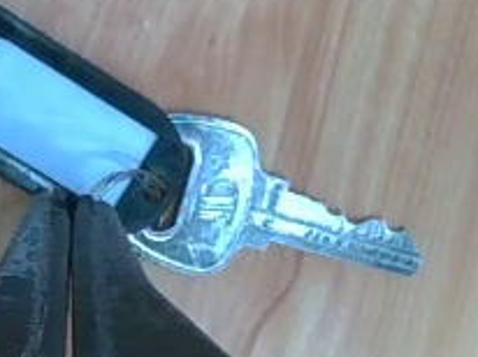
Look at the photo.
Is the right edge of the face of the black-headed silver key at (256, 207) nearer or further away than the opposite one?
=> further away
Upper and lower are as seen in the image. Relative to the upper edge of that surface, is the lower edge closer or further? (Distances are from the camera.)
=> further
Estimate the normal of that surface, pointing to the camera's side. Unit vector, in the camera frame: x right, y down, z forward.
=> x=0.39, y=0.13, z=-0.91
